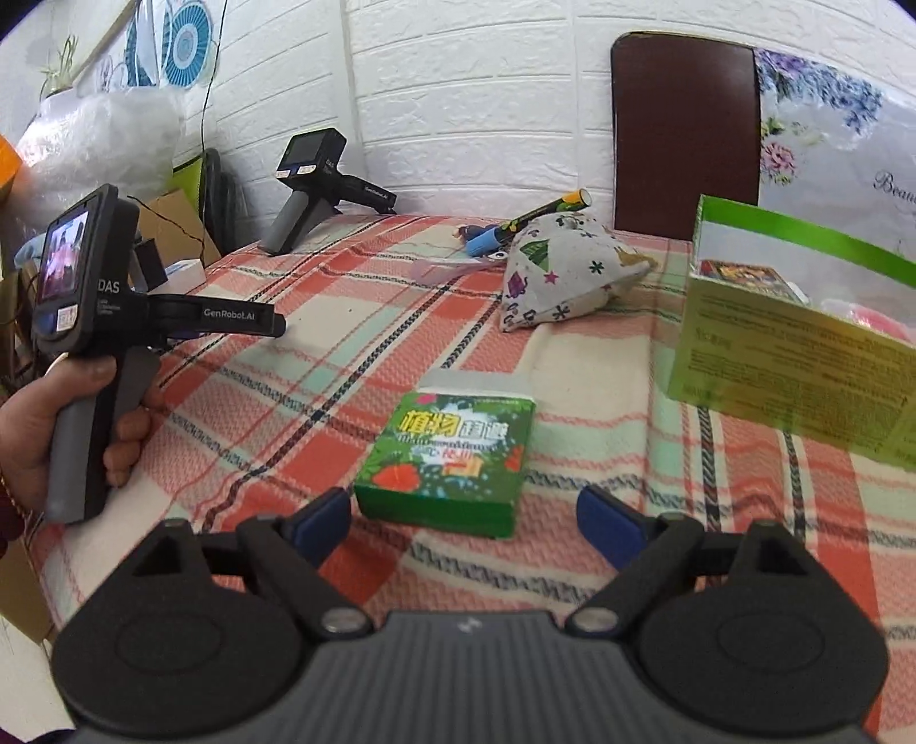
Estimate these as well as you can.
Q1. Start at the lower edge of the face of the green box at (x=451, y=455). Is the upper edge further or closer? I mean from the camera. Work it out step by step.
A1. Normal (right, down, forward): (-0.10, -0.83, -0.54)
Result: further

